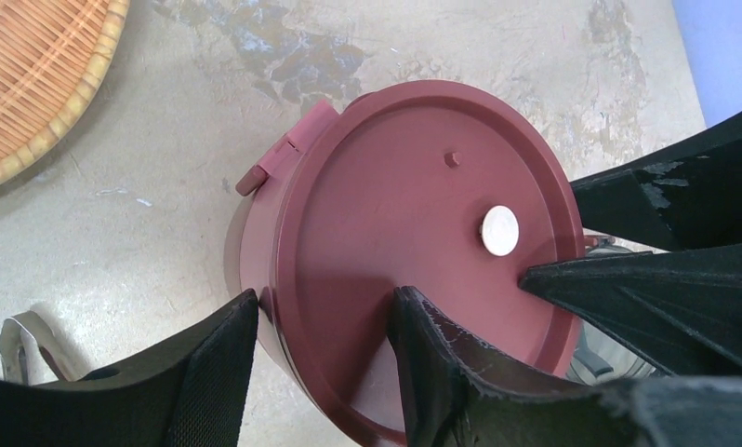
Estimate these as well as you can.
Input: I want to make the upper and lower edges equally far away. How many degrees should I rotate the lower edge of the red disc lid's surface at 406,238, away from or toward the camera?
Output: Turn it 2° away from the camera
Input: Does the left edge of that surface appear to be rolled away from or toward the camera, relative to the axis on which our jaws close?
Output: Toward the camera
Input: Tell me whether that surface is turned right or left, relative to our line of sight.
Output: Right
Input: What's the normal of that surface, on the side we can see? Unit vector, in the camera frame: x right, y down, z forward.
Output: x=0.45, y=-0.07, z=-0.89
